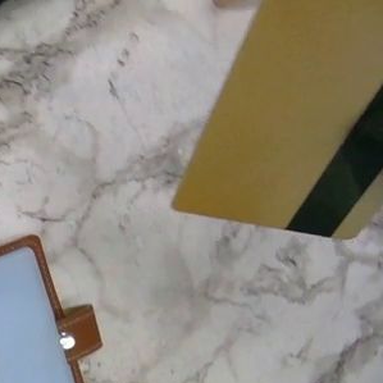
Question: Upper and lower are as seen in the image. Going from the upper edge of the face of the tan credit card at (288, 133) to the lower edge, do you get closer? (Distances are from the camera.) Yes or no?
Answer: No

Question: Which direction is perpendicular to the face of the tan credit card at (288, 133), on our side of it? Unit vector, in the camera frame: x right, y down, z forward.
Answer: (0.03, 0.50, -0.86)

